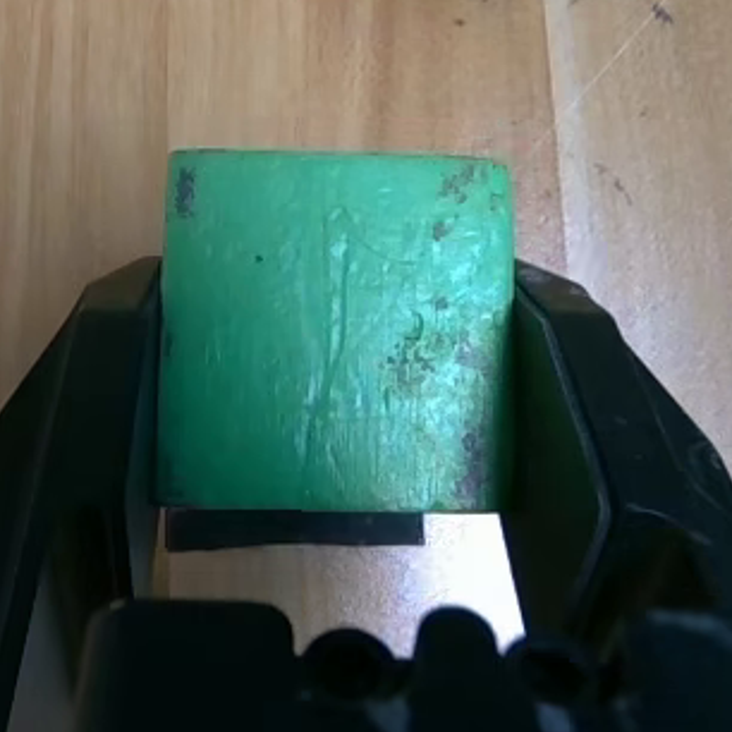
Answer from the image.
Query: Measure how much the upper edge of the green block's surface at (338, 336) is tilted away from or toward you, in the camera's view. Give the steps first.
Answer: Normal (right, down, forward): (0.16, -0.04, -0.99)
Result: Away by 4°
